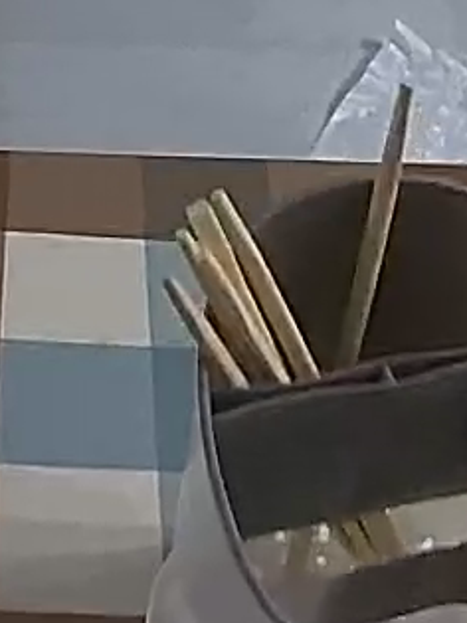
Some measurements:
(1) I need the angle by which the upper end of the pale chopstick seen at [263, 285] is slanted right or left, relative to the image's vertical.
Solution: left by 27°
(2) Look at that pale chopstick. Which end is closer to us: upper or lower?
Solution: upper
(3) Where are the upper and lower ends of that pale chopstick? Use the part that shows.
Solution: [216, 191] and [310, 380]
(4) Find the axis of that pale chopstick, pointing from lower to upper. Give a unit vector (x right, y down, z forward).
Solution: [-0.35, -0.67, -0.65]
